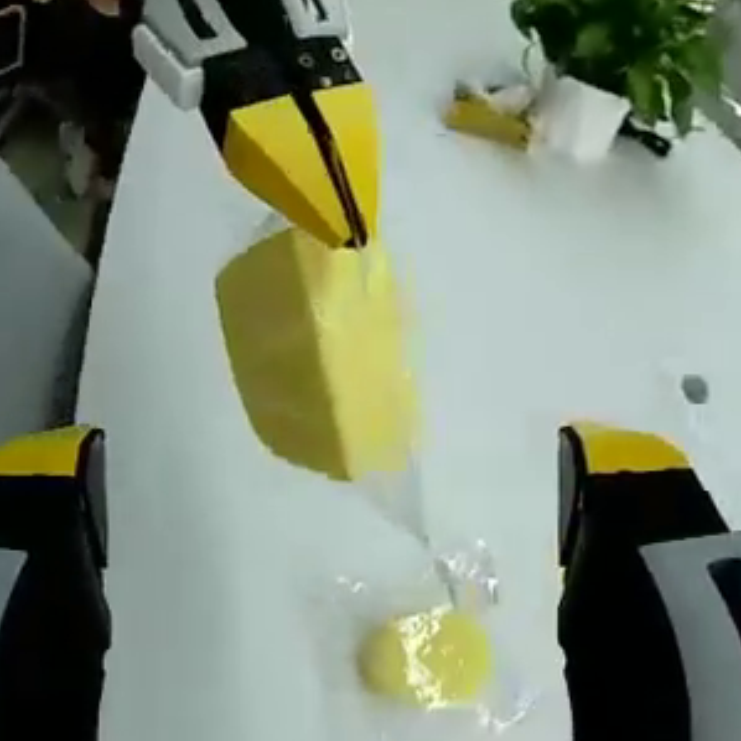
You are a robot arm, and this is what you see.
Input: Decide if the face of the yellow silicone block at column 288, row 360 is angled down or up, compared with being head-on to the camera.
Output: down
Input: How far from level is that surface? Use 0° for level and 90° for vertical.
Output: 72 deg
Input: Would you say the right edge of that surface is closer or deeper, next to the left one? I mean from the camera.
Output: closer
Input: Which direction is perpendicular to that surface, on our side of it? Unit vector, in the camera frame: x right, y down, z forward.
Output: [-0.66, 0.31, -0.68]
